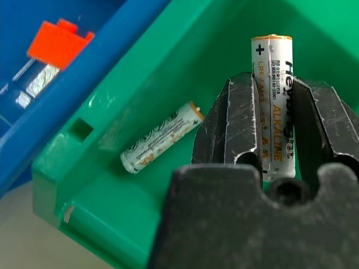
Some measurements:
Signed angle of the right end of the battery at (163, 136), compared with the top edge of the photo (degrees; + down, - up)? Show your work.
Ends: right (199, 108); left (124, 167)
Result: -38
